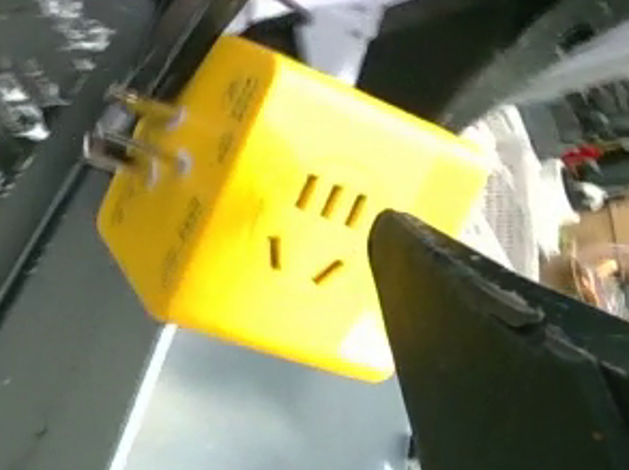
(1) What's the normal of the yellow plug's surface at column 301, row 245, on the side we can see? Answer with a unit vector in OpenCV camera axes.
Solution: [0.45, 0.34, -0.82]
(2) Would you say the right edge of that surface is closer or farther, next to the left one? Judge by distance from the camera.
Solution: farther
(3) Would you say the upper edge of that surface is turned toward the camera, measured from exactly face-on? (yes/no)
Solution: yes
